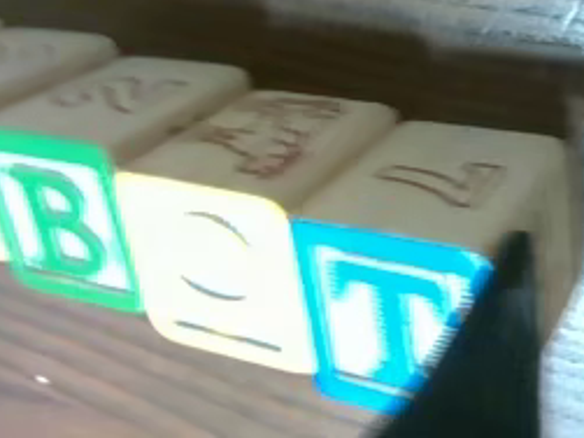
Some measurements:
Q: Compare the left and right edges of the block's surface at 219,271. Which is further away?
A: left
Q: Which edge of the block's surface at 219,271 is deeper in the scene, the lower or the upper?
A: lower
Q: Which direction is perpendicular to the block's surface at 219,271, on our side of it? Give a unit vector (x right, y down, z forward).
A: [-0.59, 0.48, -0.65]
